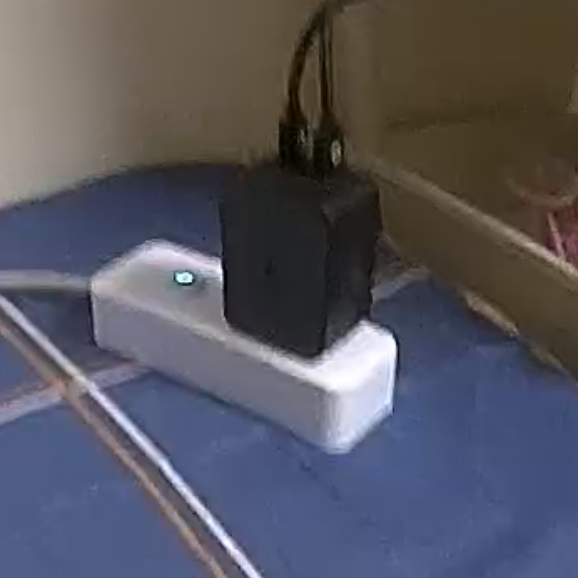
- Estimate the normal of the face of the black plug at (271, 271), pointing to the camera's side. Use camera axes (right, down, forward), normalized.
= x=-0.43, y=0.43, z=-0.79
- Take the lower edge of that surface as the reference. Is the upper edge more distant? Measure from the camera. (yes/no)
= no
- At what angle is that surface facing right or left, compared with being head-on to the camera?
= 29 deg left
